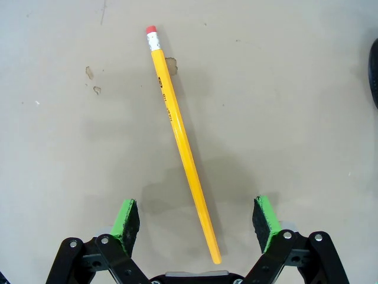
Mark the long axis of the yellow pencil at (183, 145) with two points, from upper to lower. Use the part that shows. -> (149, 26) and (218, 264)
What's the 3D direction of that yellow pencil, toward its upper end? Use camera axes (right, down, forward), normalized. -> [-0.27, -0.94, -0.20]
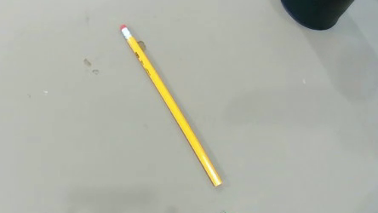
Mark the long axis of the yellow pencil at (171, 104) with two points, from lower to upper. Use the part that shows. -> (218, 185) and (121, 25)
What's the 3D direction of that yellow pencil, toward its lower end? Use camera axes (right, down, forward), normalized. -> [0.52, 0.84, -0.16]
